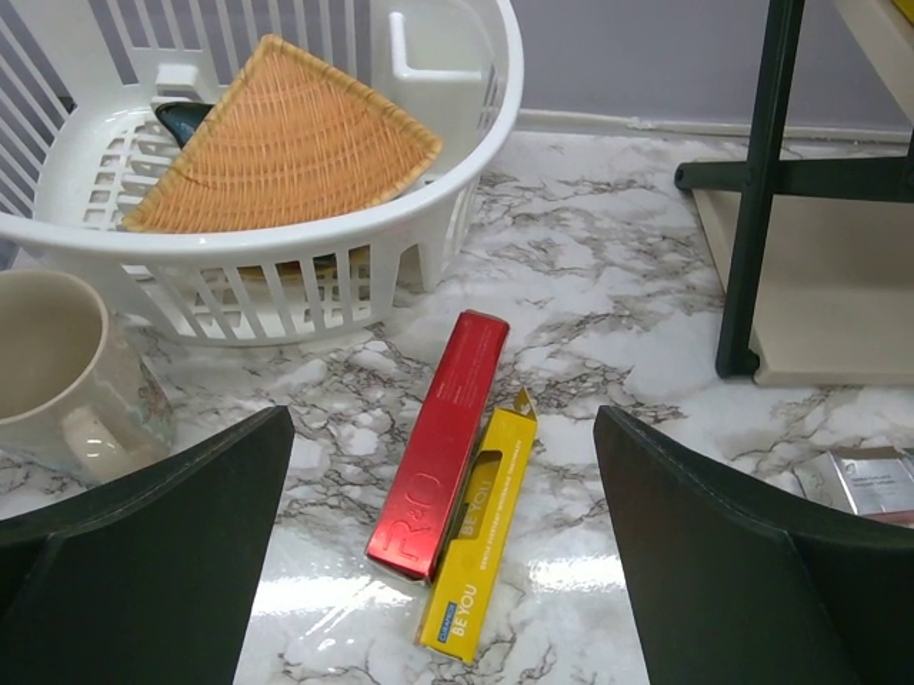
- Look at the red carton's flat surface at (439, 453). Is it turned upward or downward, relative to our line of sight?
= up
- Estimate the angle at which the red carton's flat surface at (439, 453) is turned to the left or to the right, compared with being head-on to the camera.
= 4° right
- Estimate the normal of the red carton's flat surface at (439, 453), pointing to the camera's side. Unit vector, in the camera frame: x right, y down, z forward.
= (0.09, -0.47, -0.88)
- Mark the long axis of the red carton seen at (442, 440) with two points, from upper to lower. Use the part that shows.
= (485, 314) and (396, 575)
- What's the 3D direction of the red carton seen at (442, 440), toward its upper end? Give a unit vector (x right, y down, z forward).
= (0.30, -0.83, 0.47)
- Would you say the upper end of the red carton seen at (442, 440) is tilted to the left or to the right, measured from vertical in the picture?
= right
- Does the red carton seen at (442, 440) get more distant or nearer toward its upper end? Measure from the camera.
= more distant
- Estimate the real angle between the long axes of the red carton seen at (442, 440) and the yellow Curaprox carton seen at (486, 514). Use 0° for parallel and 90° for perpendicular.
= 1°
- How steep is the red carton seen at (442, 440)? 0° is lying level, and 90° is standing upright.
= 1°
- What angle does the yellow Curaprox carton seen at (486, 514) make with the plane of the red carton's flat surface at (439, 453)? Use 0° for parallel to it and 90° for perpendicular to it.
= 1°
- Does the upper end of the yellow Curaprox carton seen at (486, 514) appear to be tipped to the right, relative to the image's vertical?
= yes
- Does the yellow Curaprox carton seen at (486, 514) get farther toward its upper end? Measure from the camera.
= yes
